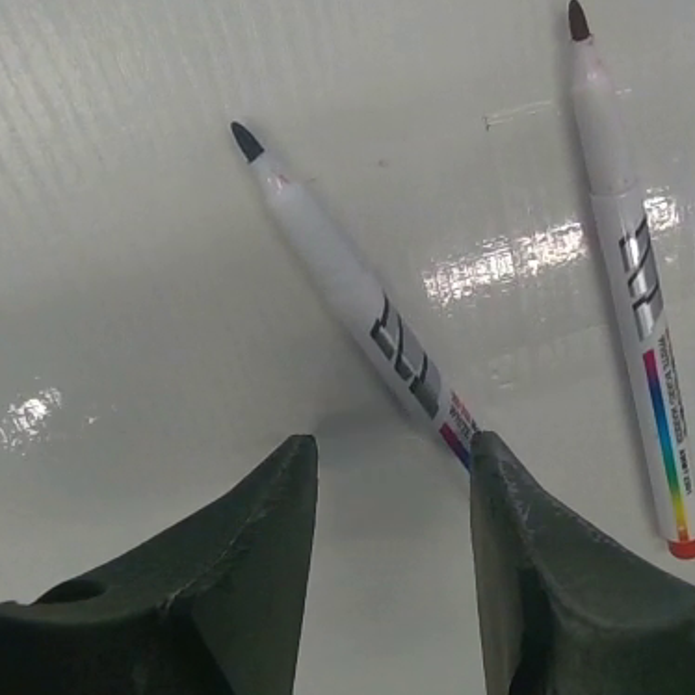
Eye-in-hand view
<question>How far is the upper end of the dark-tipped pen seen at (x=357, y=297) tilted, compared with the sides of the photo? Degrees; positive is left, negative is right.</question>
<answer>35</answer>
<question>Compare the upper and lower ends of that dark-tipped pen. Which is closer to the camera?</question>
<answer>The upper end</answer>
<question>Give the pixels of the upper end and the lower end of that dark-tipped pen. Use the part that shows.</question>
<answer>(x=235, y=121) and (x=475, y=465)</answer>
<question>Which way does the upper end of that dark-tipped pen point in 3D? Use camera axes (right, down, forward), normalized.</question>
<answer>x=-0.55, y=-0.75, z=-0.38</answer>
